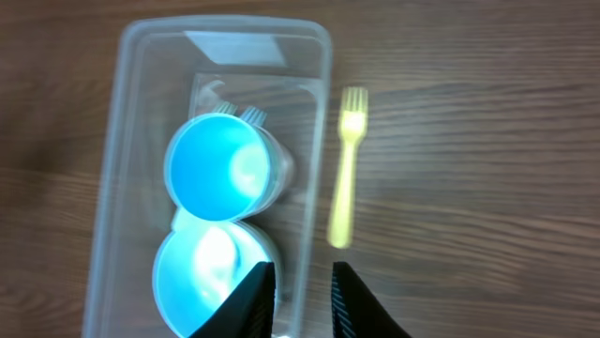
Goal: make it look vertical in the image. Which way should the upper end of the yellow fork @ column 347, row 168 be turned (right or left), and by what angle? turn it 7° left
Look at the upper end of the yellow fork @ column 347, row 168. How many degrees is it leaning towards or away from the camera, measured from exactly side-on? 1° away from the camera
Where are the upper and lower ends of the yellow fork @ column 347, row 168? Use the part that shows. column 356, row 87 and column 337, row 248
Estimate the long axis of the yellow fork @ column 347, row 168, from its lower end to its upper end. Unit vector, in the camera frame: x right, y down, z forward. [0.12, -0.99, 0.00]
